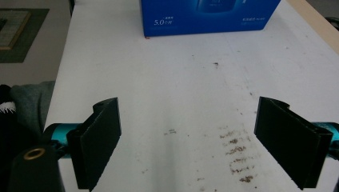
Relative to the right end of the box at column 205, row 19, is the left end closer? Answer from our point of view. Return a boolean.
True
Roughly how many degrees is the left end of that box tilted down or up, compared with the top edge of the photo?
Down by 2 degrees.
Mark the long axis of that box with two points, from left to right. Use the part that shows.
column 142, row 22 and column 276, row 17
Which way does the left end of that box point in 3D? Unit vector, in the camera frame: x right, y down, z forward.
x=-0.98, y=0.10, z=-0.15
